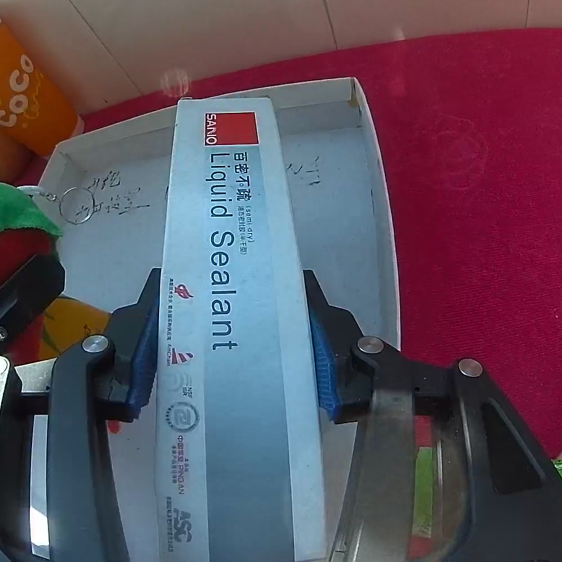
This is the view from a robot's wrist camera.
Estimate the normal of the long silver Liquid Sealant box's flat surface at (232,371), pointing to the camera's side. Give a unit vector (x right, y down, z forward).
x=0.15, y=-0.48, z=-0.86
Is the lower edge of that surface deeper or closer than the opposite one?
closer
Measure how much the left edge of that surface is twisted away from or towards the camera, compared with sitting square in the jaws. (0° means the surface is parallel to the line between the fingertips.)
towards by 2 deg
